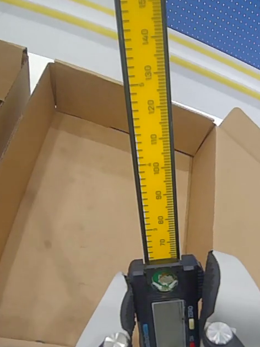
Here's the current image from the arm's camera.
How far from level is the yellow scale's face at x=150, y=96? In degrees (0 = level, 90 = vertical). 49 degrees
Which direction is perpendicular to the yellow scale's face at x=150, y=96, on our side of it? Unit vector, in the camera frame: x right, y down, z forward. x=-0.04, y=0.12, z=-0.99
